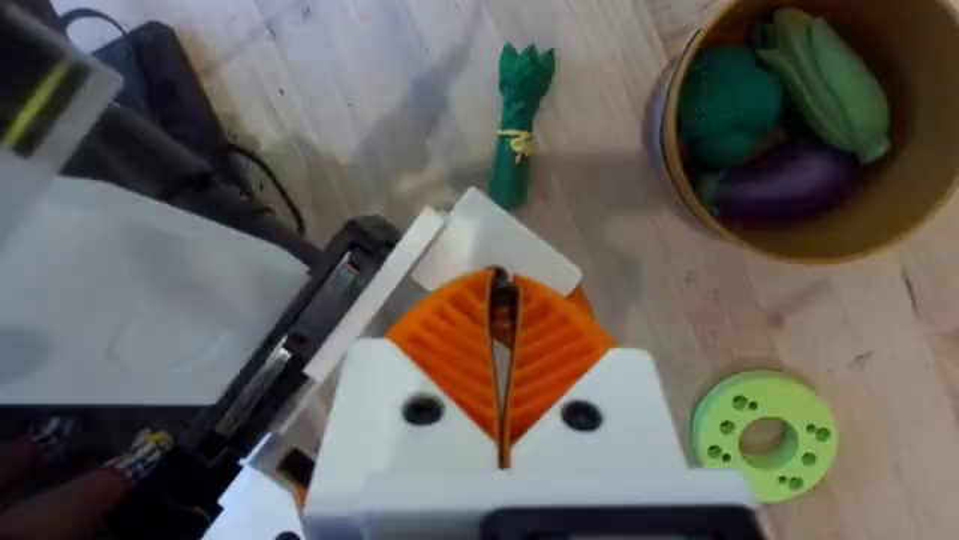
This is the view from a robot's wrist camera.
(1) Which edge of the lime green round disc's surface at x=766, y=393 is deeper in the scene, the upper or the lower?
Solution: the lower edge
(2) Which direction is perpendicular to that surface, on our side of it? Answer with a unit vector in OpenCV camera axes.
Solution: (-0.12, 0.18, -0.98)
